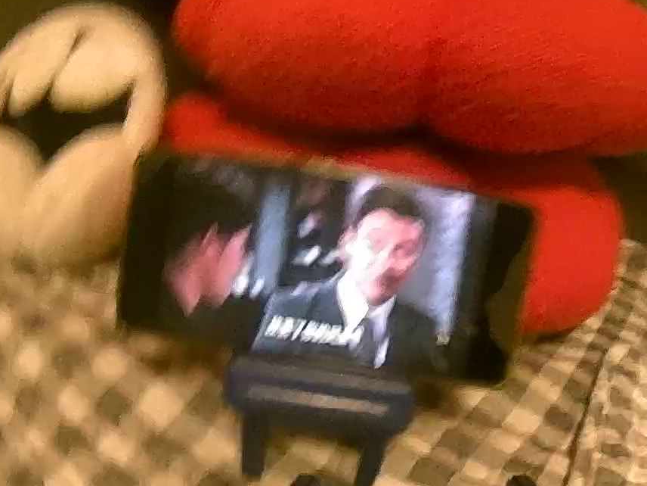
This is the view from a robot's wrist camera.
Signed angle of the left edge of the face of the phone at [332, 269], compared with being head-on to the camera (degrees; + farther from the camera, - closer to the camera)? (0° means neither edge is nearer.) 2
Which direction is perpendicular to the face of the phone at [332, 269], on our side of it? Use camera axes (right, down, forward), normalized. [-0.06, -0.01, -1.00]
